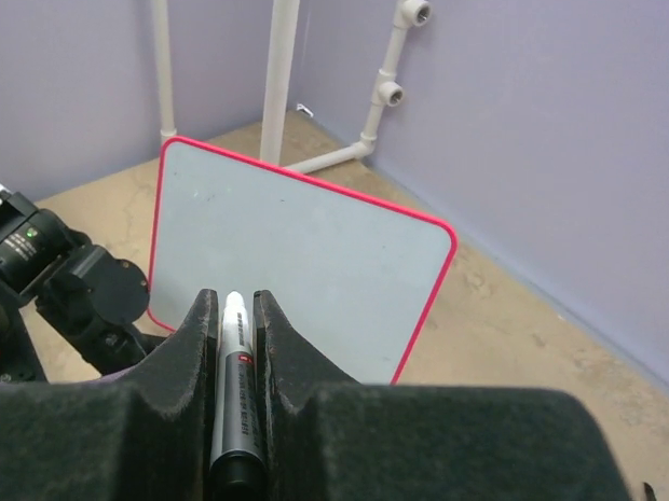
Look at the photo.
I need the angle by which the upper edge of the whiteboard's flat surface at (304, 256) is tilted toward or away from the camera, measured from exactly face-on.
toward by 24°
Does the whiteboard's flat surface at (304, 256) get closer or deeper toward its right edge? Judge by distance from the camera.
closer
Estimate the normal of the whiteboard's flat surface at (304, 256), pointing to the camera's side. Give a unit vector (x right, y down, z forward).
x=-0.25, y=0.38, z=-0.89
